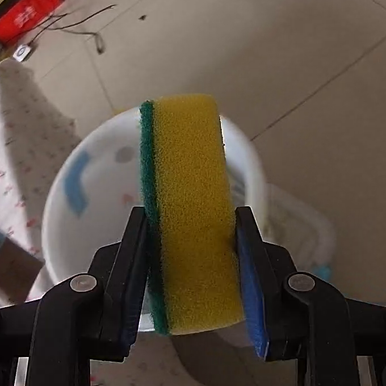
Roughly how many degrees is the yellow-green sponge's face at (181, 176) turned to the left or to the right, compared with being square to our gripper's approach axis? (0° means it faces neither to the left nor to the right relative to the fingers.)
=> 2 degrees right
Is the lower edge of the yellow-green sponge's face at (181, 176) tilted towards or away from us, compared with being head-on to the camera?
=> towards
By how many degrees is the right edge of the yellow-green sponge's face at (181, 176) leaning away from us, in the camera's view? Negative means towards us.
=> 0
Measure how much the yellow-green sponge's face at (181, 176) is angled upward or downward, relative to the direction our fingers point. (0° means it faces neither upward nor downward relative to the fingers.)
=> 44 degrees up
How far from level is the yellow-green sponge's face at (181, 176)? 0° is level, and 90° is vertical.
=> 24 degrees
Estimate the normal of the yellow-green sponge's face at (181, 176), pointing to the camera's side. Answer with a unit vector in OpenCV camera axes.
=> (0.03, -0.31, -0.95)
